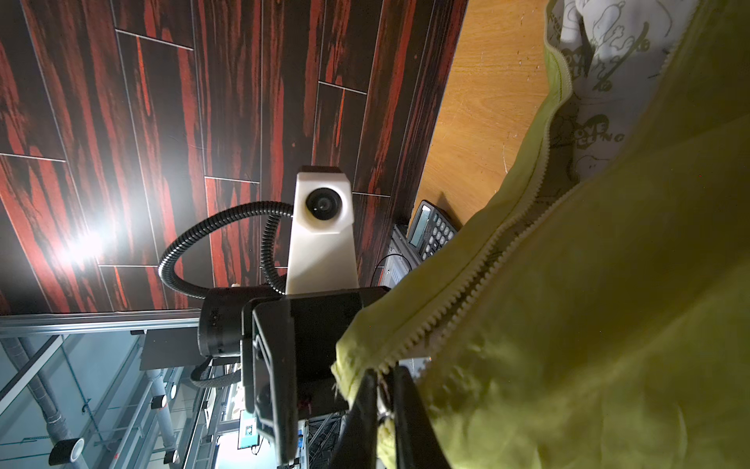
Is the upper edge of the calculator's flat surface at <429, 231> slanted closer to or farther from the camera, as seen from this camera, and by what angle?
2° closer.
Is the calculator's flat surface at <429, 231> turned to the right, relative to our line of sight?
No.
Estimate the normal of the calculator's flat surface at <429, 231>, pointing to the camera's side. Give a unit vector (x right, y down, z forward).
(-0.91, 0.02, -0.42)
